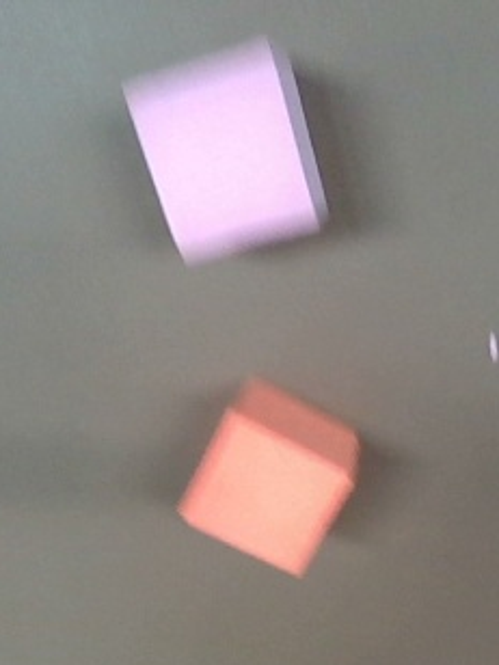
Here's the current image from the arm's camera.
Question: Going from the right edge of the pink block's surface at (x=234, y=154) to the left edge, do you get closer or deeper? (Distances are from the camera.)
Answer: Deeper.

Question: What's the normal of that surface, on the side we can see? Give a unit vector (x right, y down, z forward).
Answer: (-0.14, 0.20, -0.97)

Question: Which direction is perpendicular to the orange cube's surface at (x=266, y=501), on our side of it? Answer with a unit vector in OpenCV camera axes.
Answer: (-0.17, 0.19, -0.97)

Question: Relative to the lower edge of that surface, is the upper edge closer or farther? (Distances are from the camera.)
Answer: Closer.

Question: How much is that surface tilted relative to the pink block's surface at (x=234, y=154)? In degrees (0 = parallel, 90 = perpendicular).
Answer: 2°.

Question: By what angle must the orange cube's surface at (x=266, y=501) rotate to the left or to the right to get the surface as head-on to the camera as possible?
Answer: Turn it 9° right.

